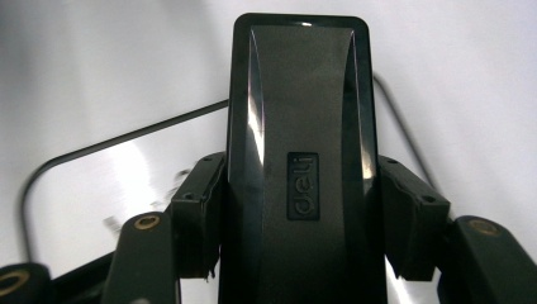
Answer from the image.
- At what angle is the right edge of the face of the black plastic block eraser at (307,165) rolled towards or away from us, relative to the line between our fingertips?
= Towards us by 1°
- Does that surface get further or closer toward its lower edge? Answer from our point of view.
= Closer
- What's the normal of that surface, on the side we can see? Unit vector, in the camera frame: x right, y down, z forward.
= x=-0.02, y=-0.19, z=-0.98
